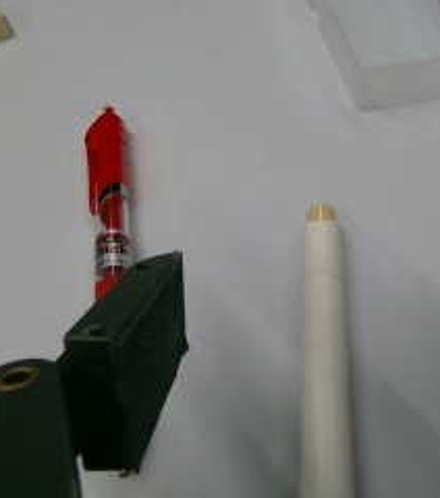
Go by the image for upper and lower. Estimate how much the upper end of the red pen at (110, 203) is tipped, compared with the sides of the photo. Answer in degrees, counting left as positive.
3
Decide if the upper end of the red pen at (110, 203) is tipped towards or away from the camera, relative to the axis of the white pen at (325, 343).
away
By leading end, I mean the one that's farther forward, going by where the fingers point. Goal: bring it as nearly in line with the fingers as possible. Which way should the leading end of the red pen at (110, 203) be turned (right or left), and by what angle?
turn it 18° right
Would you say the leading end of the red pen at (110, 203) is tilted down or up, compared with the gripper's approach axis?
up
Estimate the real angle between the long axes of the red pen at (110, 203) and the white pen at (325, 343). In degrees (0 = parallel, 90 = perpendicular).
17°
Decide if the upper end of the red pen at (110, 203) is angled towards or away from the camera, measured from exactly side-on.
away
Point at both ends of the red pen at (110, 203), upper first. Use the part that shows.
(105, 106) and (115, 296)
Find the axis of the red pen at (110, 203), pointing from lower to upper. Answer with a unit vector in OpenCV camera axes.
(-0.18, -0.76, 0.62)
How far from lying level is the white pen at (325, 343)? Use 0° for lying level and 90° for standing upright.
2°
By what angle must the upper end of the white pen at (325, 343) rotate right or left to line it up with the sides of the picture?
turn it 2° right
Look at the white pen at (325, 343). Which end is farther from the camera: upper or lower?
upper
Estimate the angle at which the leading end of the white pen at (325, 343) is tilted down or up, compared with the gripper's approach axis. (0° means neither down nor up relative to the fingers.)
38° up
